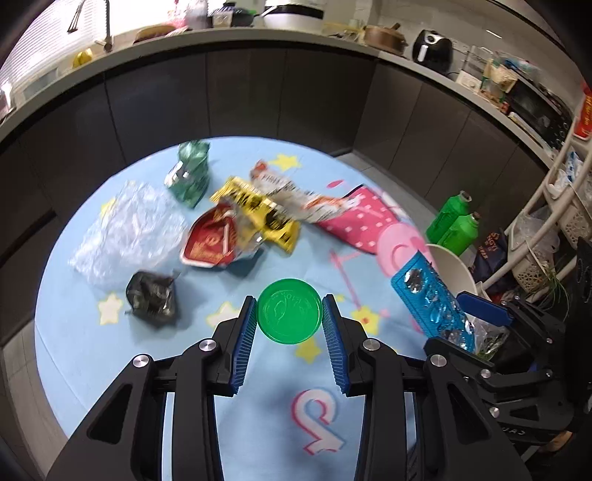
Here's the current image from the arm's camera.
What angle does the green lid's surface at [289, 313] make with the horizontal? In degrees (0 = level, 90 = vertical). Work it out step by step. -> Normal (right, down, forward): [0.02, -0.44, -0.90]
Up: [0.12, -0.61, -0.78]
Result: 13 degrees
